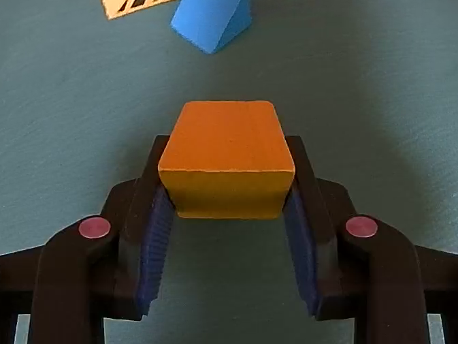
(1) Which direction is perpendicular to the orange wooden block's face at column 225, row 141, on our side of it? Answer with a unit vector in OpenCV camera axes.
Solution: [-0.02, -0.82, -0.57]
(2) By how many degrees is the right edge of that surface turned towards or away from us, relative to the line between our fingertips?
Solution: Towards by 1°
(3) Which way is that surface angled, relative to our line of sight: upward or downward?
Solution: Up
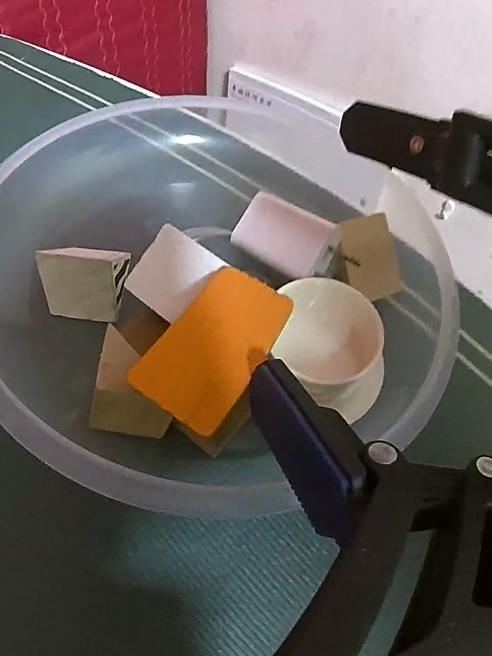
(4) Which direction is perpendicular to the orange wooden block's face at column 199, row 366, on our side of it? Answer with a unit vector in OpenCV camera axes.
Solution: [0.18, -0.32, -0.93]
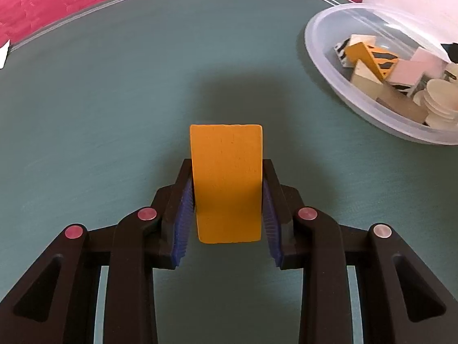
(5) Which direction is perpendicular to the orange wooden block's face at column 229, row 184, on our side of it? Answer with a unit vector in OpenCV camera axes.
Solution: [0.01, 0.39, -0.92]
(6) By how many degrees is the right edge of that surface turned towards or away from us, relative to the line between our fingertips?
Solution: 0°
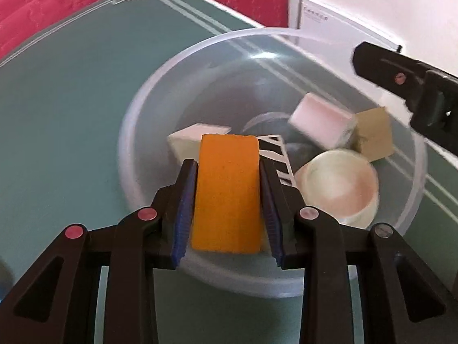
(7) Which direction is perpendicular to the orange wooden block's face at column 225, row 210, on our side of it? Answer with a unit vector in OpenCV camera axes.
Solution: [-0.07, 0.05, -1.00]
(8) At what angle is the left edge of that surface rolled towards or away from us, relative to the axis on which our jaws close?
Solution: Away by 4°
